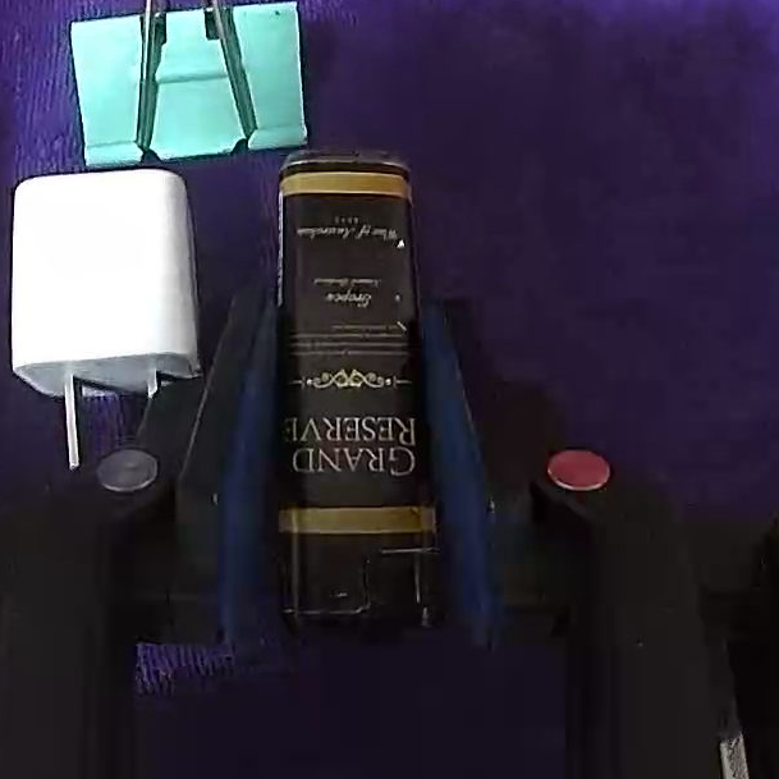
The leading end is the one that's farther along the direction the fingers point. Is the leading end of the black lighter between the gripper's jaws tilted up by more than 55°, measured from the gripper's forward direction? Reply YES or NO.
NO
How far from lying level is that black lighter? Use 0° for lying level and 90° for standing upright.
6°.
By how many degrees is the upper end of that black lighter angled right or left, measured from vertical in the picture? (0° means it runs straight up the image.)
Left by 2°.
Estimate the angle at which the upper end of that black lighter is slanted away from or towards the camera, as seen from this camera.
Away from the camera by 20°.
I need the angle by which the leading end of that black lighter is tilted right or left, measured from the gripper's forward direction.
Left by 2°.
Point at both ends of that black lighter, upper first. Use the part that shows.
(341, 154) and (355, 631)
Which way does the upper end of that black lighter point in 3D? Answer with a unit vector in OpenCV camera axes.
(-0.05, -0.95, 0.32)
